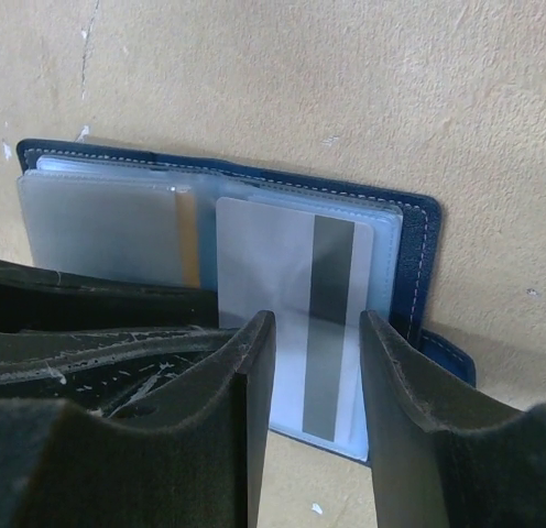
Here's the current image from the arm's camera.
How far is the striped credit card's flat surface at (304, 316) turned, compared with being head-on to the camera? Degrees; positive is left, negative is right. 25
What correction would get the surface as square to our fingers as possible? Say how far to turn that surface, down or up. Turn it 27° down
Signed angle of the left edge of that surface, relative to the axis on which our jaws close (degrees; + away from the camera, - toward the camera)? 20
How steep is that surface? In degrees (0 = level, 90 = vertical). 6°
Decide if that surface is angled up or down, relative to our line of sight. Down
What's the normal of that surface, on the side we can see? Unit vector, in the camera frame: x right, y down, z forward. x=-0.43, y=0.38, z=-0.82
